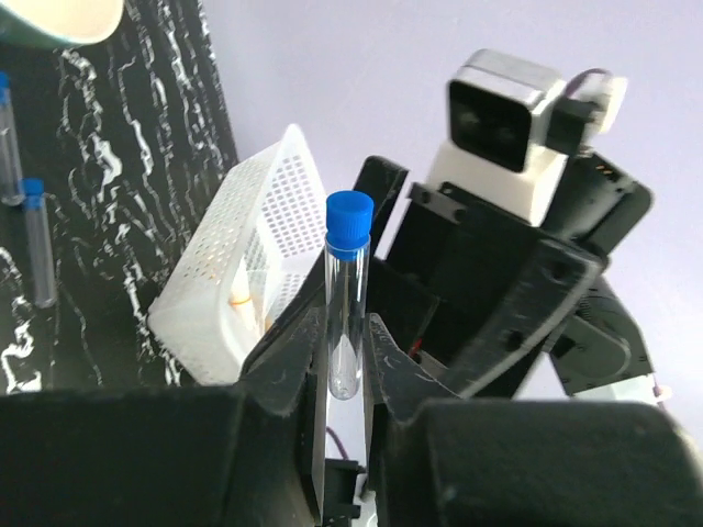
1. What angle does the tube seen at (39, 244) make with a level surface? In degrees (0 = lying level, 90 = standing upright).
5°
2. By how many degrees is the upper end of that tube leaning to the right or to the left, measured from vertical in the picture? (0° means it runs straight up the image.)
7° to the left
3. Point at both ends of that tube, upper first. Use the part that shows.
(32, 179) and (47, 307)
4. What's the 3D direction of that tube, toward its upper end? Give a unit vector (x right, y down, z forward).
[-0.07, -1.00, -0.06]
